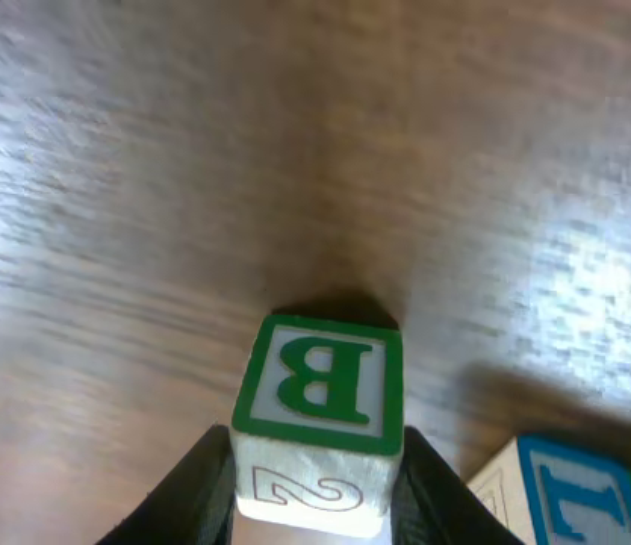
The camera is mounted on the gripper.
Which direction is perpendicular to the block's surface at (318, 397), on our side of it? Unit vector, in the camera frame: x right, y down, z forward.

x=0.05, y=-0.78, z=-0.63

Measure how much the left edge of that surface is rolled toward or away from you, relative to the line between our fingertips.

Toward by 3°.

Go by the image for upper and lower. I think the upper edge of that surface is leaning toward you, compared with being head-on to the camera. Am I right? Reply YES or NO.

NO

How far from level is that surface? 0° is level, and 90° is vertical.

90°.

